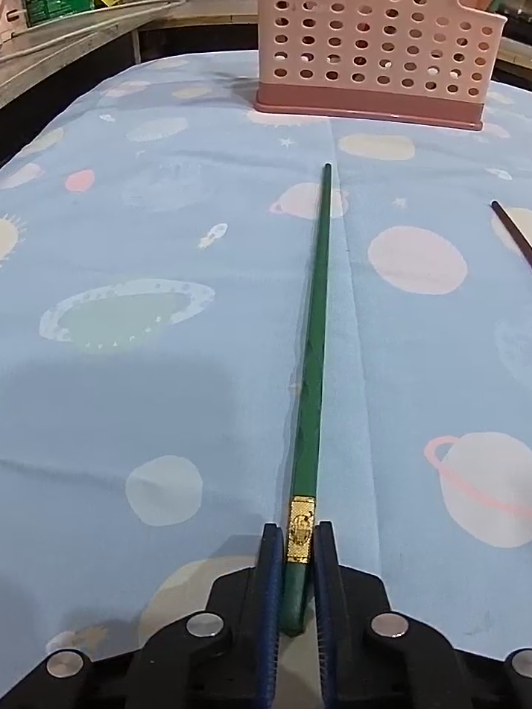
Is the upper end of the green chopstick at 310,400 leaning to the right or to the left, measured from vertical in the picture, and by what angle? 5 deg to the right
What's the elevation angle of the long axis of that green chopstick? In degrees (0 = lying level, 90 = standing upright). 1 deg
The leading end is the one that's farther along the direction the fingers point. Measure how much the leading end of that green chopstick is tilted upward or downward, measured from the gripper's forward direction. 43 deg upward
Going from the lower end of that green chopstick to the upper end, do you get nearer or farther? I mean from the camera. Farther
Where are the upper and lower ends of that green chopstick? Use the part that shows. 328,164 and 290,636
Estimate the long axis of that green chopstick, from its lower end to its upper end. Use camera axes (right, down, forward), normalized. [0.12, -0.77, 0.63]
